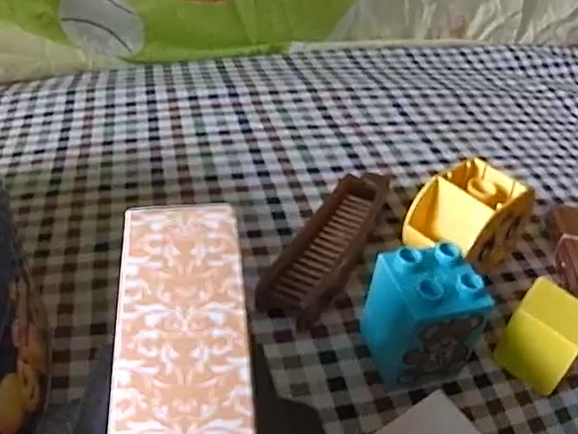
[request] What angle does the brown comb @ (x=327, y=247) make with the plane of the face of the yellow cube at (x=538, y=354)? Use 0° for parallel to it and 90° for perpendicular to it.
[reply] 70°
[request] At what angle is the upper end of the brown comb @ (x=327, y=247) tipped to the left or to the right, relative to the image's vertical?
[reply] Right by 34°
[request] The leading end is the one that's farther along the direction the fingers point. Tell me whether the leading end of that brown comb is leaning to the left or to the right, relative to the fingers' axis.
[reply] Right
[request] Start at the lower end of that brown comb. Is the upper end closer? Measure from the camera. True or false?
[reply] False
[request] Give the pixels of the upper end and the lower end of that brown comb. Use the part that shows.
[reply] (x=378, y=169) and (x=273, y=324)
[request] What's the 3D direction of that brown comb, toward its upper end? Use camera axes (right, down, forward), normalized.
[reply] x=0.44, y=-0.53, z=0.72
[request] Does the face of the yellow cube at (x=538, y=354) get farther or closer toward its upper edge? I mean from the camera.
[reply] Closer
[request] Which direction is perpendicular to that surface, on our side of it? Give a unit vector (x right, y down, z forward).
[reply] x=-0.71, y=0.33, z=-0.62
